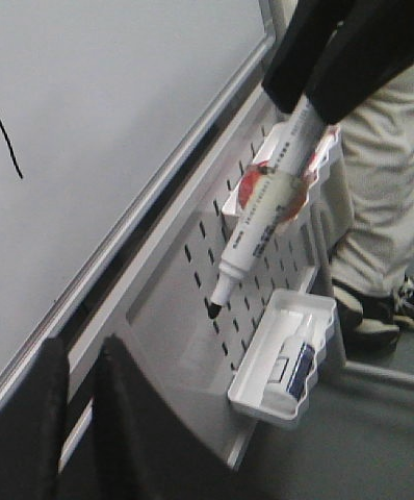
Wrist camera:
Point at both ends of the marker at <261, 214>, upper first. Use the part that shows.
<319, 101> and <209, 317>
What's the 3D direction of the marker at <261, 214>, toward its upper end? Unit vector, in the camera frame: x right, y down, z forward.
x=0.42, y=-0.89, z=-0.18
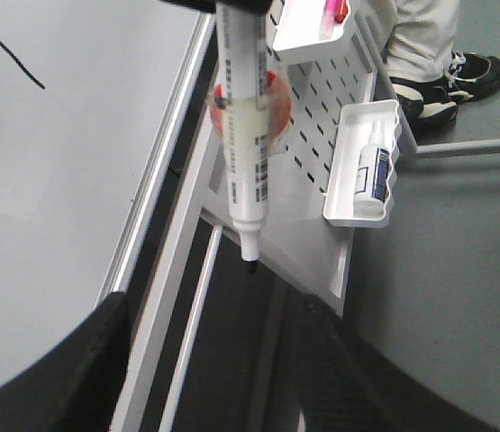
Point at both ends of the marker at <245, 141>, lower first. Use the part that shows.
<250, 270> and <240, 1>
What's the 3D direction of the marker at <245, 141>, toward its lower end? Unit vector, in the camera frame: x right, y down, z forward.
x=0.03, y=0.85, z=0.52
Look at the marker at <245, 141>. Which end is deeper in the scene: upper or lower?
lower
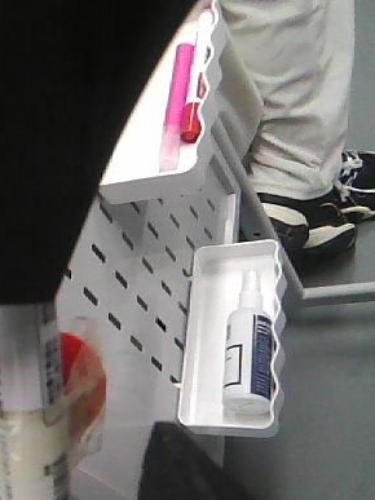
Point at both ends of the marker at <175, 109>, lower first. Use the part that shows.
<165, 171> and <186, 42>
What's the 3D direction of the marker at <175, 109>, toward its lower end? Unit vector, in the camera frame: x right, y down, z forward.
x=-0.11, y=0.86, z=-0.50
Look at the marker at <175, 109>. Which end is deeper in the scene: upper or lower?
upper
